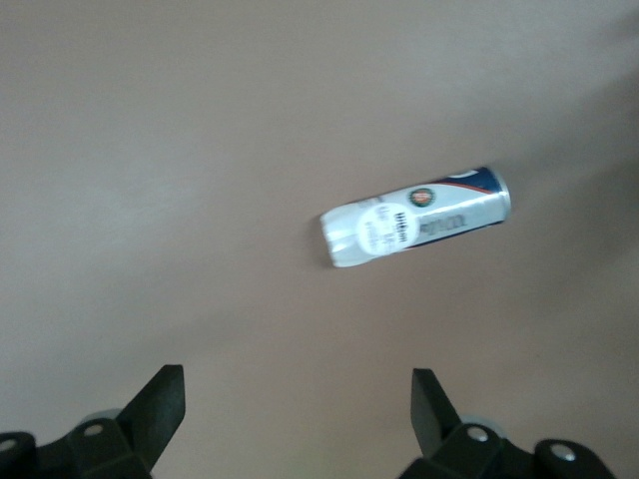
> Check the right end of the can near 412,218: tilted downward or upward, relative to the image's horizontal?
upward
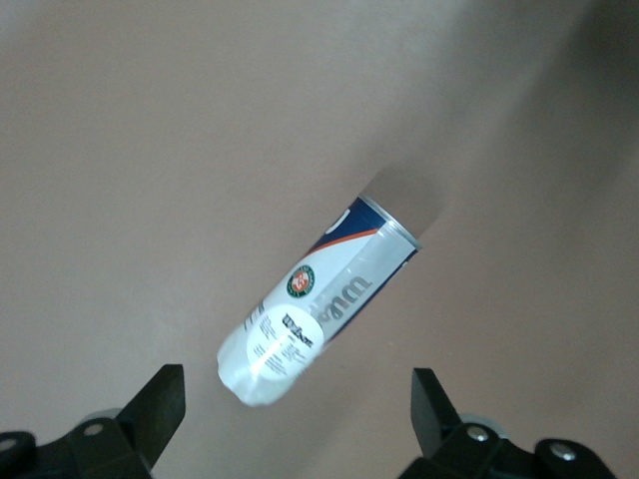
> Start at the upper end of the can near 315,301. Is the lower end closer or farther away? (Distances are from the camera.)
farther away
